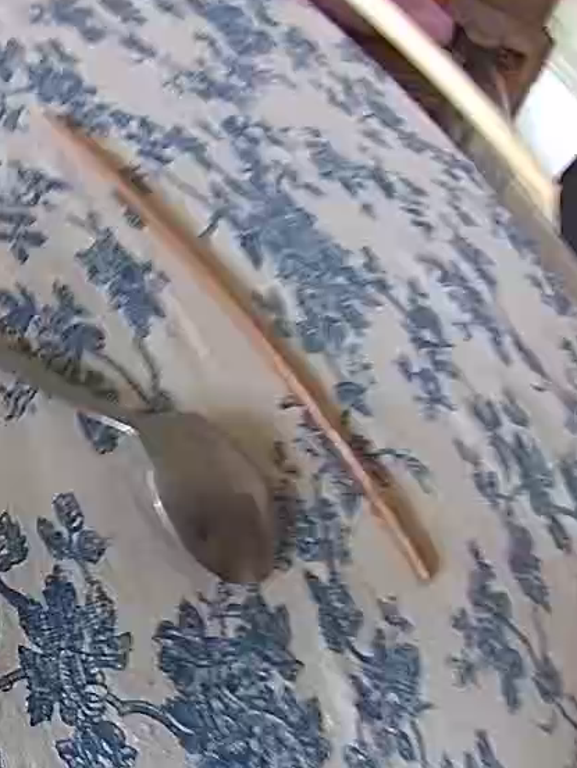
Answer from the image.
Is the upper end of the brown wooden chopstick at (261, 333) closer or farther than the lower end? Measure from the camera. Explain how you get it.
Ends: upper (55, 116); lower (431, 578)
Axis, lower to upper (right, down, forward): [-0.63, -0.75, 0.20]
Result: Farther.
